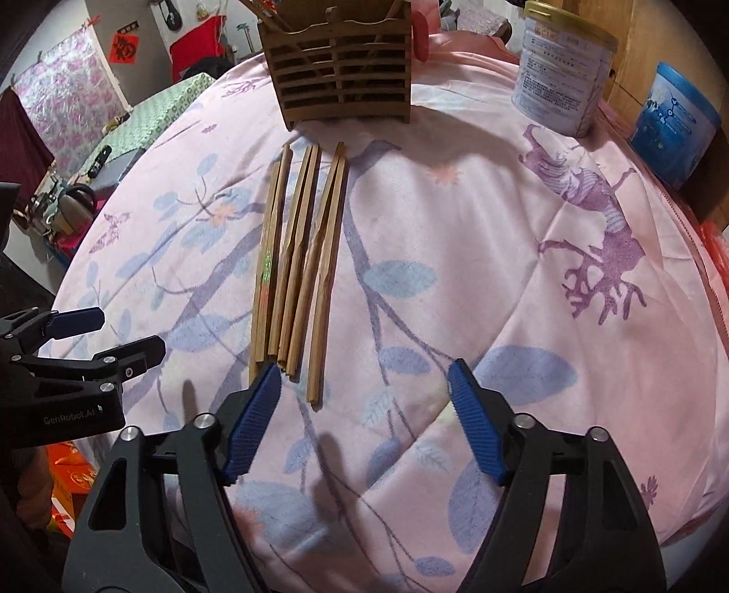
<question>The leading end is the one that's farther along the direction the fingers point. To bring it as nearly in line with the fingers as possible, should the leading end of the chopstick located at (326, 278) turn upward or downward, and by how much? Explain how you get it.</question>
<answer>Ends: upper (345, 151); lower (313, 406)
Axis, lower to upper (right, down, forward): [0.05, -0.90, 0.44]
Fingers: [0.00, -0.27, 0.96]
Result: Turn it 48 degrees down</answer>
